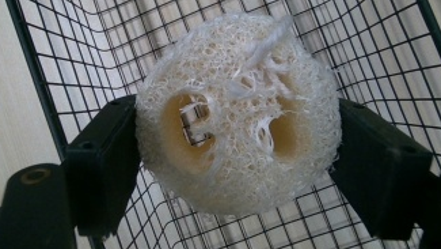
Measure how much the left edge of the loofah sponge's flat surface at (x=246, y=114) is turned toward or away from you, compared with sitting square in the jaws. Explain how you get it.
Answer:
Normal (right, down, forward): x=0.00, y=0.22, z=-0.97
Line between the fingertips: x=1.00, y=0.00, z=0.07
Result: away by 4°
